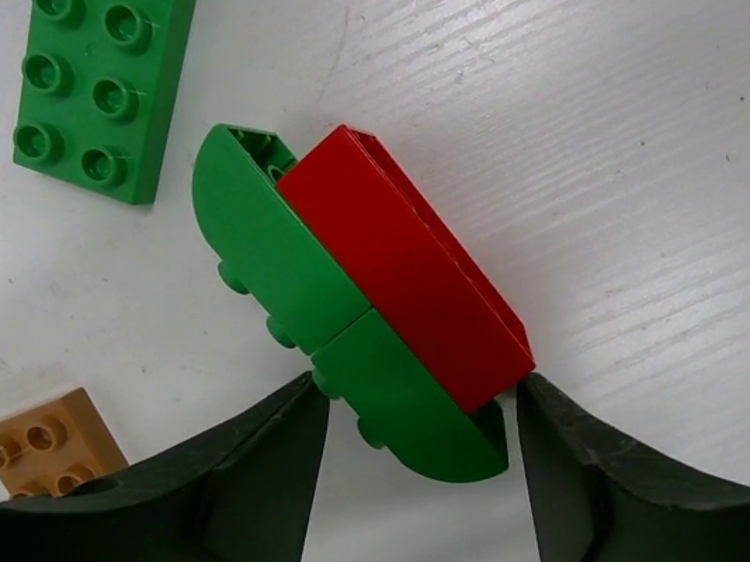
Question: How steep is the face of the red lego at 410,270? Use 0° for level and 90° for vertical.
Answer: 3°.

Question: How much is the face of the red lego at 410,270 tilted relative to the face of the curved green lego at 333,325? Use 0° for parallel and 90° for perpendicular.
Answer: 5°.

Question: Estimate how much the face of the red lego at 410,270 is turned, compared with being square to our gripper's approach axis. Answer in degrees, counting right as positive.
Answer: -3

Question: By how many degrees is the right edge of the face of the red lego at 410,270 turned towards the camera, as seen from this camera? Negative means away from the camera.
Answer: 6

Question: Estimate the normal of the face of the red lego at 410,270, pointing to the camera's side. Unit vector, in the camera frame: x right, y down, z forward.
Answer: [-0.16, 0.14, -0.98]

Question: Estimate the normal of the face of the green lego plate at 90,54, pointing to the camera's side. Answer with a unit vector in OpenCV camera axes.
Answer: [-0.14, 0.18, -0.97]

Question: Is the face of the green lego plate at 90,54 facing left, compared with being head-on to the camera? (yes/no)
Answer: Yes.

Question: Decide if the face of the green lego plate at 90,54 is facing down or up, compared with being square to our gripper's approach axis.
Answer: Up.

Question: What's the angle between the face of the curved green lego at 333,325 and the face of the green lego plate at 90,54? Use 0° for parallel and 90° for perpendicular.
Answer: 5°.

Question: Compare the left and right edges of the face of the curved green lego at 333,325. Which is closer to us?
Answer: Right.

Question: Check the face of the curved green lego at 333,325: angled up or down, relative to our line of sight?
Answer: Down.

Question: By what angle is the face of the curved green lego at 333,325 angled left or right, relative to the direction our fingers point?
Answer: Left by 7°.

